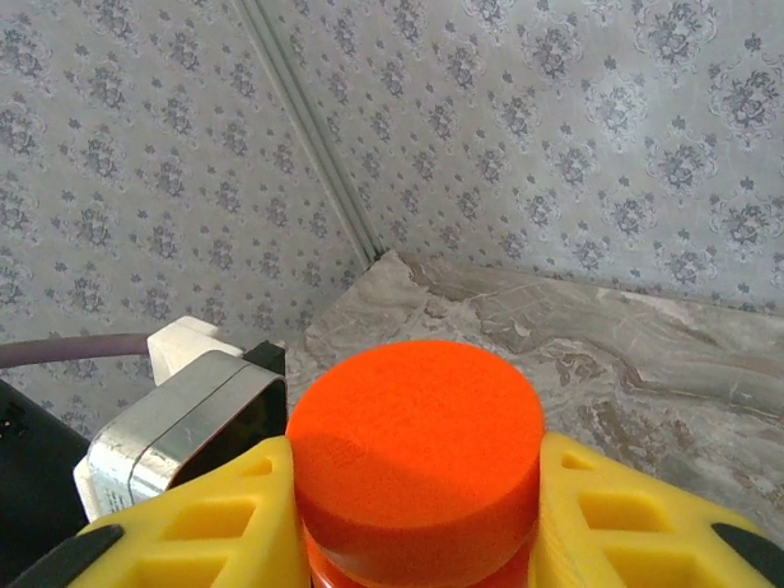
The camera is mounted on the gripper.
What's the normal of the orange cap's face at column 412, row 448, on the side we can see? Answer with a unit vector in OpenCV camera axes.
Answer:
x=-0.09, y=-0.82, z=-0.56
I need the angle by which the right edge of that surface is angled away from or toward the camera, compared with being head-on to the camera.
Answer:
5 degrees toward the camera
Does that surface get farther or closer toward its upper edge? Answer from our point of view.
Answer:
farther
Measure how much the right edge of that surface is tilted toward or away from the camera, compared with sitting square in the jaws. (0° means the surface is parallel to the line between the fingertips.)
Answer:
3 degrees toward the camera
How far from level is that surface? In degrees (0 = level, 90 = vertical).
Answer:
16 degrees
